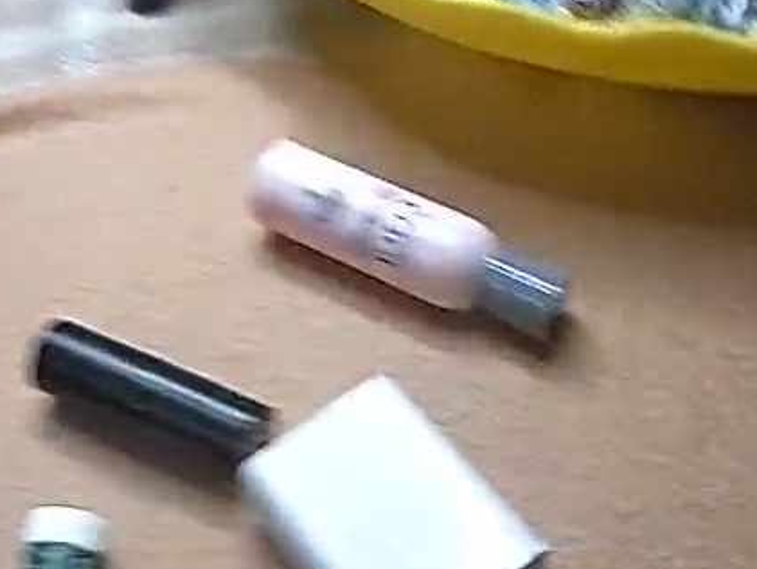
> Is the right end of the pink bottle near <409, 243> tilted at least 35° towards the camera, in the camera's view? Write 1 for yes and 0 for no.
0
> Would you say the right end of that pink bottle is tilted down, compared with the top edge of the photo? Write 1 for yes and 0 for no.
1
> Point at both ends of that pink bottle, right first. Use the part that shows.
<565, 317> and <252, 171>
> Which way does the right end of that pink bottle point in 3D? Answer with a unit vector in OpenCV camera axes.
(0.88, 0.42, -0.23)
